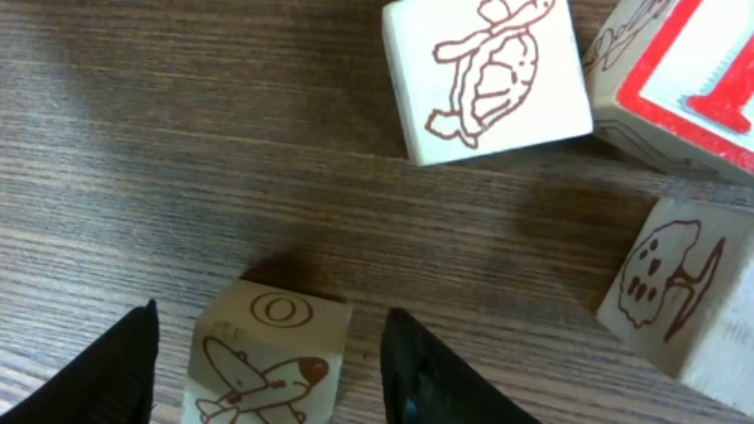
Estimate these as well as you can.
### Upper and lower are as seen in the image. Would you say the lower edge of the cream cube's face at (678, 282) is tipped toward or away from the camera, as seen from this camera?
Toward

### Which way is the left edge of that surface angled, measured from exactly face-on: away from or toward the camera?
Away

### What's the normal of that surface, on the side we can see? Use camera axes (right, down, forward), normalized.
[-0.91, -0.40, -0.06]

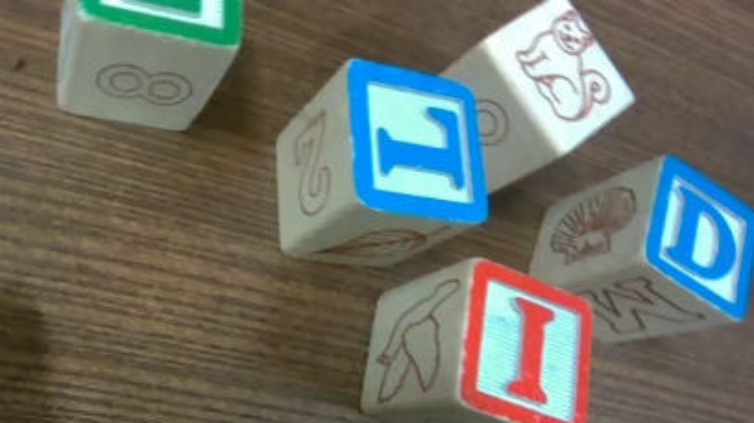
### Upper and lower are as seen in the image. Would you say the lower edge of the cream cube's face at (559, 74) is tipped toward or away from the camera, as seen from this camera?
Toward

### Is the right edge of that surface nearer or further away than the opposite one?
Further away

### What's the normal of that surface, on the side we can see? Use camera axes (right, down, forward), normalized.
[0.55, -0.37, -0.75]

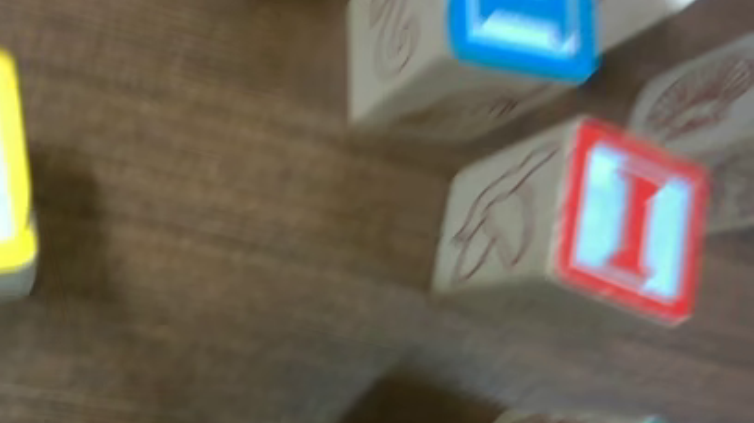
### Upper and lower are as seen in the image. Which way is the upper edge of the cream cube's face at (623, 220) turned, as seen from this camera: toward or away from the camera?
Away

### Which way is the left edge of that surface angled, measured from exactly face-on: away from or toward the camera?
Toward

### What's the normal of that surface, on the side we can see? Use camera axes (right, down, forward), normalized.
[0.51, -0.24, -0.83]

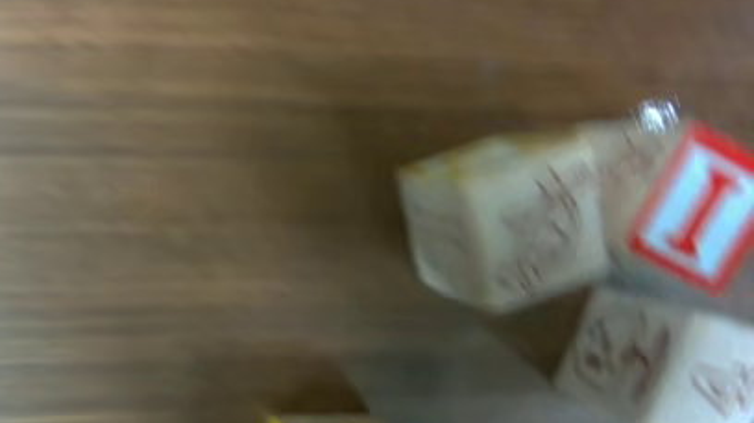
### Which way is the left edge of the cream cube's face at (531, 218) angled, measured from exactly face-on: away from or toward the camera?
Toward

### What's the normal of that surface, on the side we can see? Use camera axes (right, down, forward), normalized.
[0.42, 0.11, -0.90]

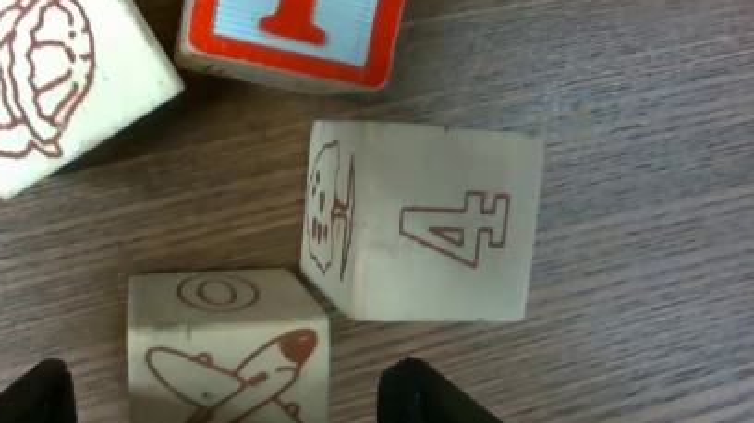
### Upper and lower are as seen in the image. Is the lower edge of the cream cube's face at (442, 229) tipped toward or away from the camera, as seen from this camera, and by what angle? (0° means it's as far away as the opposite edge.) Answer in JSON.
{"direction": "away", "degrees": 11}

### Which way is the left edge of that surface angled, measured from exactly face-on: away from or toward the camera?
Toward

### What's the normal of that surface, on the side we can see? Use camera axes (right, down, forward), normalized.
[0.37, 0.14, -0.92]

